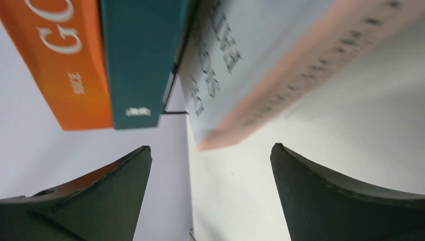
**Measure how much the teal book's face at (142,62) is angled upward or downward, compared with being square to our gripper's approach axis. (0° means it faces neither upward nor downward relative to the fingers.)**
downward by 13°

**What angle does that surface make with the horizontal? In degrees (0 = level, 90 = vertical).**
89°

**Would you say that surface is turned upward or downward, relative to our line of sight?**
downward

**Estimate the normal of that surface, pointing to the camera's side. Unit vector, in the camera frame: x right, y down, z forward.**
x=0.23, y=0.88, z=-0.42

